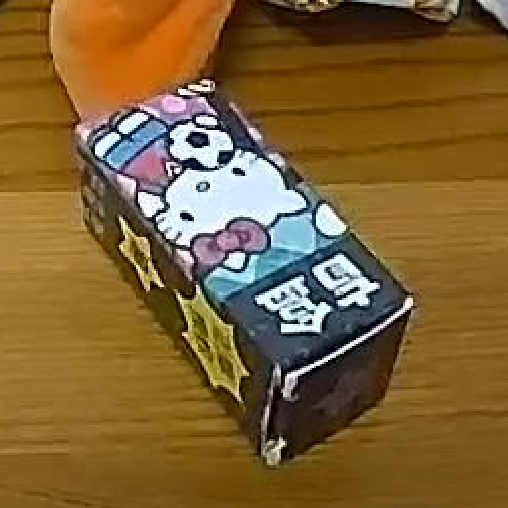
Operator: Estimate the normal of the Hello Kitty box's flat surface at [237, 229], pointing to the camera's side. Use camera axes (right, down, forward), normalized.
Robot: [0.12, -0.62, -0.77]
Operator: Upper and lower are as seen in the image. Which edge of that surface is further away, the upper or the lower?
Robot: the upper edge
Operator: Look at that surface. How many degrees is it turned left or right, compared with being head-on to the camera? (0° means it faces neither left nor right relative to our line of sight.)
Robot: right by 8 degrees
